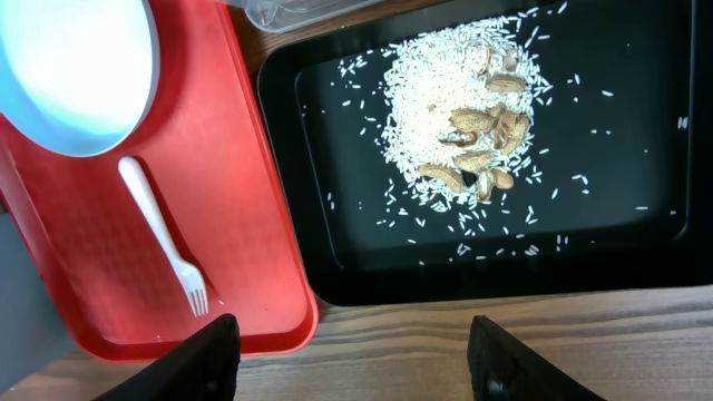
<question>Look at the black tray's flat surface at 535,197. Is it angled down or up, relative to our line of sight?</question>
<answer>down</answer>
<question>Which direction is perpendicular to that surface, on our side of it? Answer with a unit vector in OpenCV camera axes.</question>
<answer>x=-0.21, y=0.28, z=-0.93</answer>
